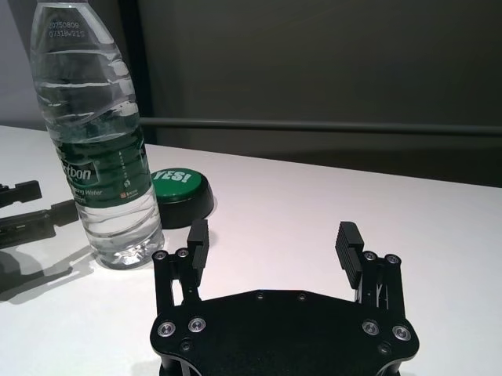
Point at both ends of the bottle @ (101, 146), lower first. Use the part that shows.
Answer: (134, 267) and (62, 0)
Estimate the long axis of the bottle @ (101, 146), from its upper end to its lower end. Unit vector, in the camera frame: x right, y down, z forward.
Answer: (0.00, 0.86, 0.50)
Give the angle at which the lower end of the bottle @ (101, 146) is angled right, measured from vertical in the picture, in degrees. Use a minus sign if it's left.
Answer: 15
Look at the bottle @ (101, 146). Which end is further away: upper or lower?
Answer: the lower end
